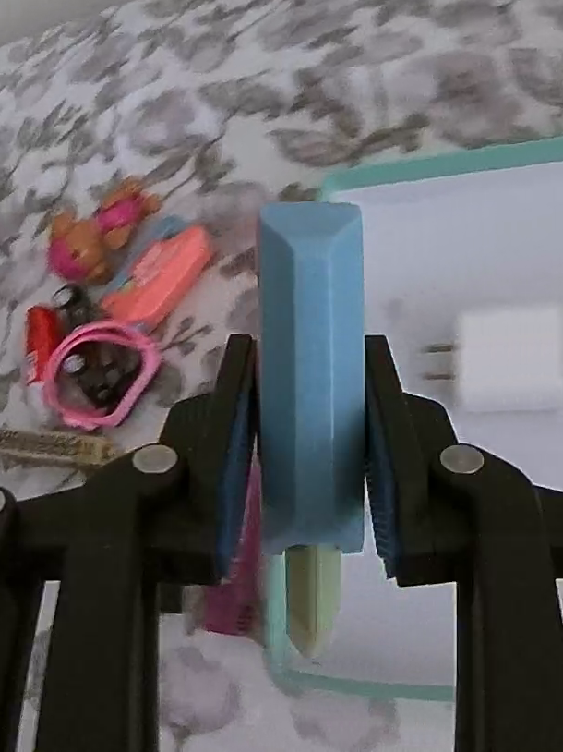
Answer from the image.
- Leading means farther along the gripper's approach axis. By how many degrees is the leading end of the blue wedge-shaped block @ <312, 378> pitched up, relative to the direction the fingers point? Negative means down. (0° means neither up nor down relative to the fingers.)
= 65
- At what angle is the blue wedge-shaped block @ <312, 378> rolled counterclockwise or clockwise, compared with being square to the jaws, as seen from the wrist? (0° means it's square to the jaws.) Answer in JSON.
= {"direction": "none", "degrees": 0}
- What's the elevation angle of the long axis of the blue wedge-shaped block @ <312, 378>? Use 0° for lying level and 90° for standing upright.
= 25 degrees
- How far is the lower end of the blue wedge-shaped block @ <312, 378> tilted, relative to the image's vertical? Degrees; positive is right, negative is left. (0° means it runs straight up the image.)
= 0
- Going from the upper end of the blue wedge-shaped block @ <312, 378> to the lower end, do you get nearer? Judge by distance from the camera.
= nope
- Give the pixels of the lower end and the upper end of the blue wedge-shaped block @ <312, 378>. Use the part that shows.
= <311, 553> and <312, 201>
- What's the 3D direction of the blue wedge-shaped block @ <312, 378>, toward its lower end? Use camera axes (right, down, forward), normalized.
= (0.00, 0.99, 0.13)
